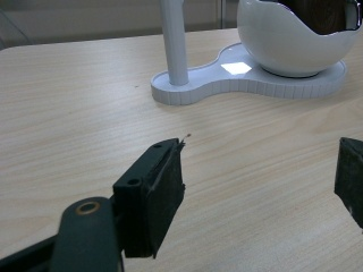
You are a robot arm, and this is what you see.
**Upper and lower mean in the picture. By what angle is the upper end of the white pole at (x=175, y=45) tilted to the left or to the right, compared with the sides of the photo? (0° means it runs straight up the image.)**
6 degrees left

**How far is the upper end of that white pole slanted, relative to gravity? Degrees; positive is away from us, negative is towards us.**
0

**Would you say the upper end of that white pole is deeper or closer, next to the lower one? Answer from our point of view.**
closer

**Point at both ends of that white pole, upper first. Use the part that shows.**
(x=170, y=0) and (x=179, y=85)

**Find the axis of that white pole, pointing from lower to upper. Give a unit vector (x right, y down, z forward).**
x=-0.09, y=-0.80, z=-0.59

